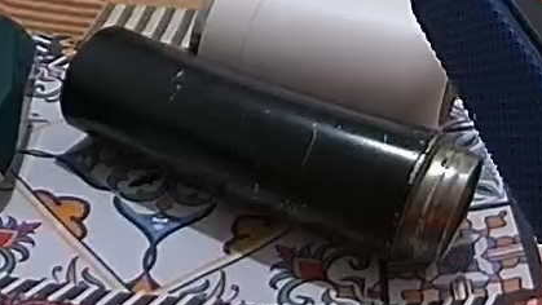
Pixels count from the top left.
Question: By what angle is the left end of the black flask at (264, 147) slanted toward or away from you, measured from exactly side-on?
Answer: 23° away

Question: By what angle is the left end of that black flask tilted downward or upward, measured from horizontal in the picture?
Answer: 22° up

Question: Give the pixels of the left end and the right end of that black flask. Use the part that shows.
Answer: (70, 58) and (462, 219)

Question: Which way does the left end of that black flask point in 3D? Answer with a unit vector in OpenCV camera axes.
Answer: x=-0.85, y=-0.39, z=0.35

